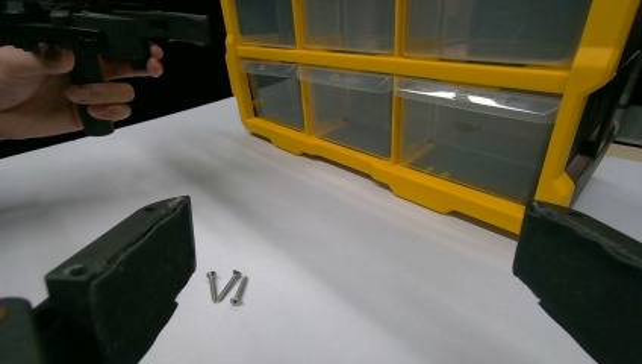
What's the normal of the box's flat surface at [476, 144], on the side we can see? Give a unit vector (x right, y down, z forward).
x=-0.72, y=0.39, z=-0.57
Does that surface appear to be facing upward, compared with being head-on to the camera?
No.
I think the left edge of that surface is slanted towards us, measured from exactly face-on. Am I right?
No.
